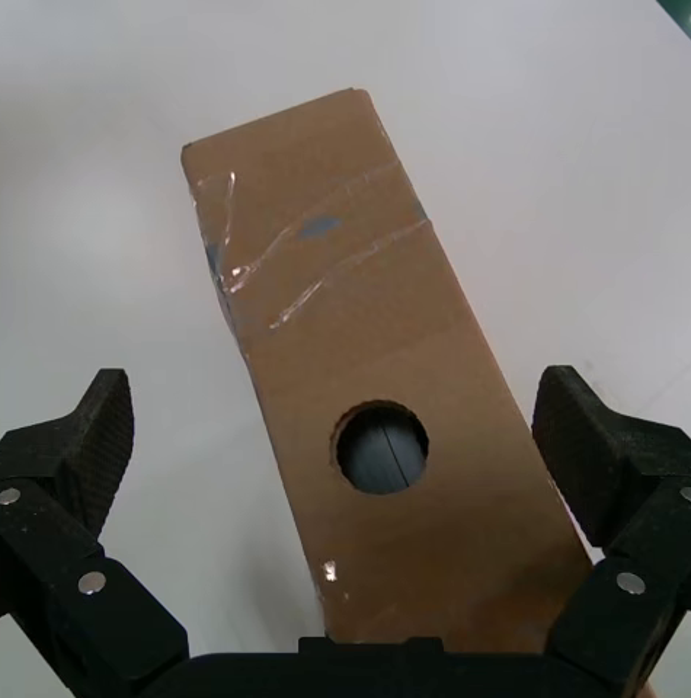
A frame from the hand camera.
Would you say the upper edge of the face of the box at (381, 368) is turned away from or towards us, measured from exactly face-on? away from us
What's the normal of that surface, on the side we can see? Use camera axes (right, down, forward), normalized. (-0.02, -0.34, -0.94)
